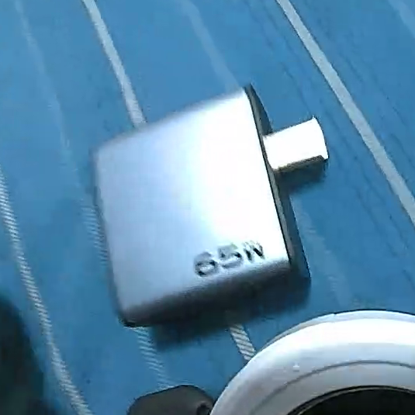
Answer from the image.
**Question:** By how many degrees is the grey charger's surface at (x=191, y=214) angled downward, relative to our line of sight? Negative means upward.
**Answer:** -12

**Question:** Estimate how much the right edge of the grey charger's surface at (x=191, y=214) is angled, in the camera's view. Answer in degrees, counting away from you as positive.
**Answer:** -21

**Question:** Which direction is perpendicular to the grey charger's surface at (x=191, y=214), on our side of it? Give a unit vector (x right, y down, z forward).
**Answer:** (-0.32, -0.21, -0.92)

